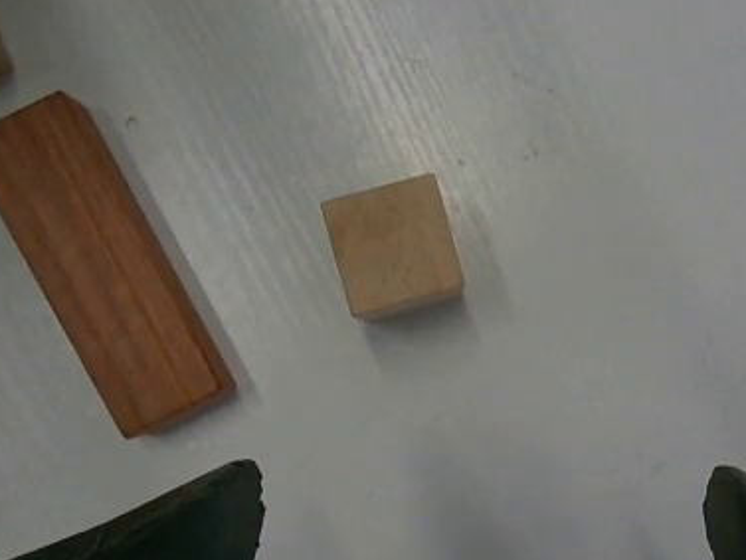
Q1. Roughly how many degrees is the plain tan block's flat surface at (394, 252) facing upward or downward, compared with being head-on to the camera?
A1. Upward by 8 deg.

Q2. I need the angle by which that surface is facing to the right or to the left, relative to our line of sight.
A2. To the left by 4 deg.

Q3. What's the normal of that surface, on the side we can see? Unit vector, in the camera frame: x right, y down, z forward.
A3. (-0.10, -0.10, -0.99)

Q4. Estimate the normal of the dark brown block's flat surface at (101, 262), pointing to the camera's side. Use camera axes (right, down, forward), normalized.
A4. (-0.10, -0.09, -0.99)

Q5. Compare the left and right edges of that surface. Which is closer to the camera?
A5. The right edge.

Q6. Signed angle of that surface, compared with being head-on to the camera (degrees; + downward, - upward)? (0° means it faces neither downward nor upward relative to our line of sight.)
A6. -6

